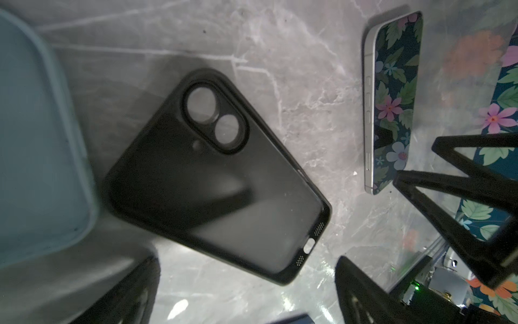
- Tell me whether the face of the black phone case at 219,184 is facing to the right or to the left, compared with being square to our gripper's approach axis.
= To the right.
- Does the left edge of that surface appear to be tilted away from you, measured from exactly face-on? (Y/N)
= N
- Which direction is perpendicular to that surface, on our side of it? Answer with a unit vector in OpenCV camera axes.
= x=0.55, y=0.23, z=-0.80
